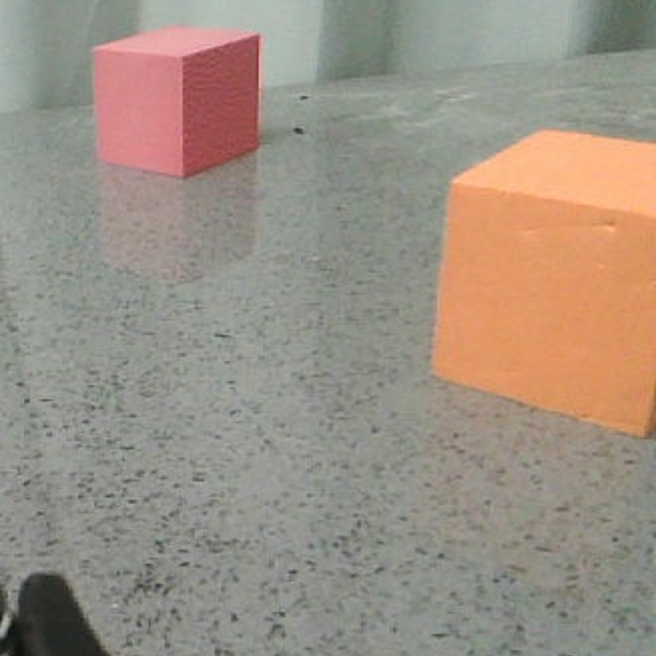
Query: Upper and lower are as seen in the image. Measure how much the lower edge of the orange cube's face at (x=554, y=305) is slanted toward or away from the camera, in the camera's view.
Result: away from the camera by 22°
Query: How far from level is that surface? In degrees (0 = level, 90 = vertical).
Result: 89°
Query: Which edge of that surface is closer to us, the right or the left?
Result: the right edge
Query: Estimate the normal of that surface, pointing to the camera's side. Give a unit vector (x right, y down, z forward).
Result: x=-0.53, y=0.36, z=-0.77
